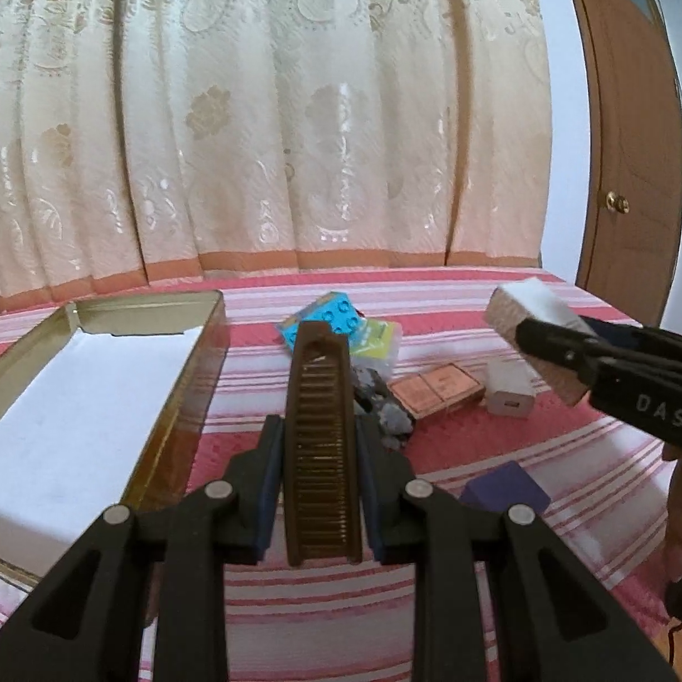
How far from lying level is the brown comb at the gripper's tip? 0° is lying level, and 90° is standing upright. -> 20°
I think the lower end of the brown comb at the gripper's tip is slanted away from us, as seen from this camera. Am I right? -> Nope
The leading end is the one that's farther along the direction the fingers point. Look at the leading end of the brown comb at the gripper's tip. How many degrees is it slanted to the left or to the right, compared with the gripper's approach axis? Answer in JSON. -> {"direction": "left", "degrees": 1}
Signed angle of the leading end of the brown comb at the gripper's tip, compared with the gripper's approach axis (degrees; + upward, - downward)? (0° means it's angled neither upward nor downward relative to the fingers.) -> 33
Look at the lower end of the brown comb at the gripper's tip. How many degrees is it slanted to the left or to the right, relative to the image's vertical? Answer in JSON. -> {"direction": "right", "degrees": 2}
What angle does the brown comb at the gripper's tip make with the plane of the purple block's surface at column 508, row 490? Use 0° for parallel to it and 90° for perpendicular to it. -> 20°
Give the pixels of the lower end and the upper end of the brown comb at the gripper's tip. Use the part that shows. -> column 323, row 566 and column 317, row 320
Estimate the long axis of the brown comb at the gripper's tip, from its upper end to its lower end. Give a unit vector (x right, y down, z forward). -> x=0.07, y=0.75, z=-0.66
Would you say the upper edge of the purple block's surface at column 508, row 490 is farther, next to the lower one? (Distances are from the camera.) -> Yep
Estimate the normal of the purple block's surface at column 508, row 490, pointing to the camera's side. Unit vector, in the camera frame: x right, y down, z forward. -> x=0.02, y=-0.88, z=-0.48
